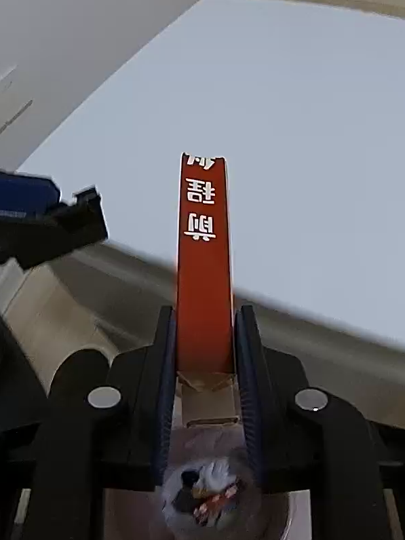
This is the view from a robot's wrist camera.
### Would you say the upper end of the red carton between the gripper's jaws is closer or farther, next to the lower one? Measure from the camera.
farther

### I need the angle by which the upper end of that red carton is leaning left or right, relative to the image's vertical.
1 degree left

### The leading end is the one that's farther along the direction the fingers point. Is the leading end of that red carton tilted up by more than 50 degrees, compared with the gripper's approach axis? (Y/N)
N

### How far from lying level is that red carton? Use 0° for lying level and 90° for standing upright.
6 degrees

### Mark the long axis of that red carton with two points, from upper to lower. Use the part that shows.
(202, 153) and (207, 389)

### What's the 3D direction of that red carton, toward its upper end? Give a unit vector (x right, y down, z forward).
(-0.01, -0.90, 0.44)

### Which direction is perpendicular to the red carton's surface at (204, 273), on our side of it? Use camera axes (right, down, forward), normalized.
(0.09, -0.44, -0.89)

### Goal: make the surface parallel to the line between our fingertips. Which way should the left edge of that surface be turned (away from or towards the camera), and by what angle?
turn it 5 degrees away from the camera

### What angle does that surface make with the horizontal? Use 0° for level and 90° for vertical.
15 degrees

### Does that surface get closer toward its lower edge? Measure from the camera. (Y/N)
Y

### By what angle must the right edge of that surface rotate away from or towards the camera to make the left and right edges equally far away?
turn it 6 degrees towards the camera

